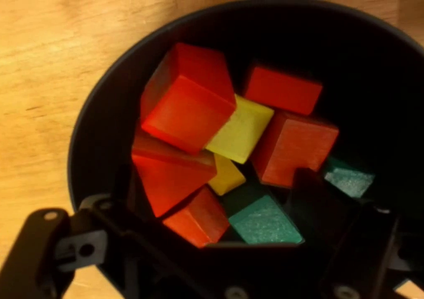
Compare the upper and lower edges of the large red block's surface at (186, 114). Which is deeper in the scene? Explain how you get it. Normal (right, down, forward): x=0.06, y=0.60, z=-0.80
Result: lower
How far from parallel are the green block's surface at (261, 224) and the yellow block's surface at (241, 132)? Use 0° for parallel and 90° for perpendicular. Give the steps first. Normal (right, down, forward): x=0.03, y=0.35, z=-0.94
Other normal: x=0.06, y=0.46, z=-0.89
Result: 7°
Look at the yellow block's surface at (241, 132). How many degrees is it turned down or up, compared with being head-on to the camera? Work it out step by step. Normal (right, down, forward): x=0.06, y=0.46, z=-0.89
Result: down by 25°
